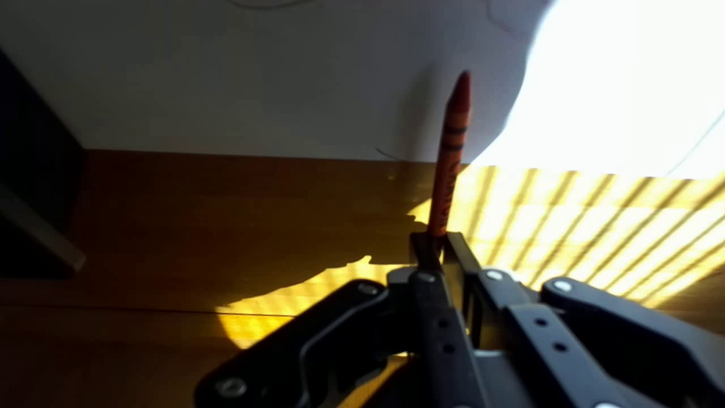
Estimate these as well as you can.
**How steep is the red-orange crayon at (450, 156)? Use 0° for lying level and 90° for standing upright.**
13 degrees

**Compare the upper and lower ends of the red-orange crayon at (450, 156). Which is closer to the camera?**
the upper end

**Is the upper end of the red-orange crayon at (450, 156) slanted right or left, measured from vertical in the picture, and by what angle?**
right by 10 degrees

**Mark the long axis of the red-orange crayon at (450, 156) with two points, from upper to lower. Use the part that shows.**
(464, 71) and (436, 237)

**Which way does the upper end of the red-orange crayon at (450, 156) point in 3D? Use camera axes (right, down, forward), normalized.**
[0.00, -0.74, -0.67]

